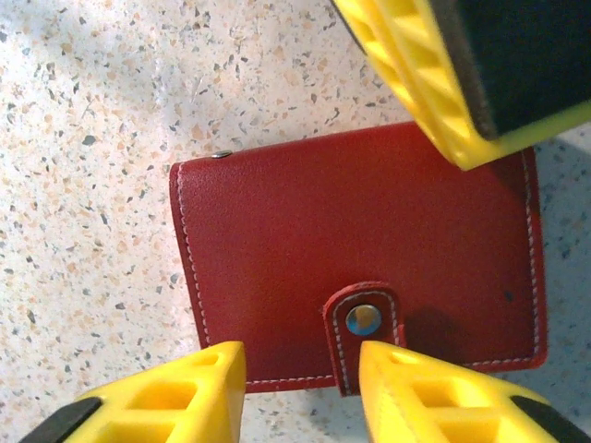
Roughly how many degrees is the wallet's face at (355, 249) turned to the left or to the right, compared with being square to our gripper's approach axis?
5 deg left

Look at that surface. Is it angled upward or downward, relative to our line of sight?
down

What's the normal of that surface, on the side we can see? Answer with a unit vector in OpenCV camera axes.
x=-0.09, y=0.13, z=-0.99

